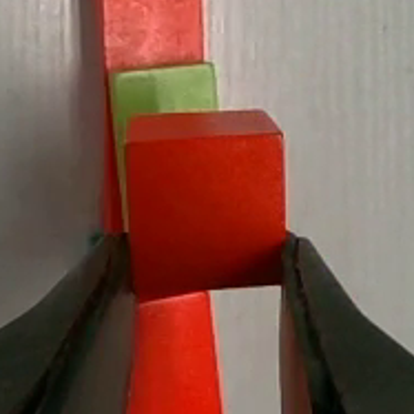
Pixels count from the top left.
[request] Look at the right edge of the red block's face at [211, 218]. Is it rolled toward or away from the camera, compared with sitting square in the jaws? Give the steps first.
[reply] Normal (right, down, forward): (0.12, 0.29, -0.95)
Line between the fingertips: (1.00, 0.01, -0.05)
Result: away
